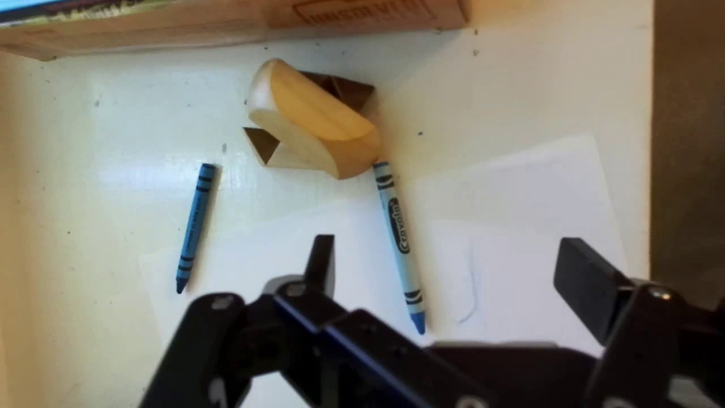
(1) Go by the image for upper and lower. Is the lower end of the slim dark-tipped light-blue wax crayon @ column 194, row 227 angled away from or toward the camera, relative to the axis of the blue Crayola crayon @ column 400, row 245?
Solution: away from the camera
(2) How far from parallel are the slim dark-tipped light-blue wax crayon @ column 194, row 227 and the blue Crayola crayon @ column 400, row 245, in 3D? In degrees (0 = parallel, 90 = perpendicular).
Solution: 32 degrees
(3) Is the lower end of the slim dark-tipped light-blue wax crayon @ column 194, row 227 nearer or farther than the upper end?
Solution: farther
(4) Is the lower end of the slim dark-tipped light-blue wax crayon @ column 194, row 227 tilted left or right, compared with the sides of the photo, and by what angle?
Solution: left by 13 degrees
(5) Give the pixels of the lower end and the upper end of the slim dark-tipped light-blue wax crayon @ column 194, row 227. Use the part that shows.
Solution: column 179, row 293 and column 209, row 164
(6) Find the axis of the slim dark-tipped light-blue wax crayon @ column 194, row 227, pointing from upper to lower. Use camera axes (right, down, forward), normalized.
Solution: [-0.28, 0.95, 0.16]
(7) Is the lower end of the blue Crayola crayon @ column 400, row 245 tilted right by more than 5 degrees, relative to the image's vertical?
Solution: yes
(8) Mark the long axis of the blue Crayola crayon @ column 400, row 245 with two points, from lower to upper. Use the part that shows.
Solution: column 422, row 333 and column 380, row 161
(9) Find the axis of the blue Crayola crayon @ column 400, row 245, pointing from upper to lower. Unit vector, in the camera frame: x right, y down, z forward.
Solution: [0.24, 0.97, 0.00]
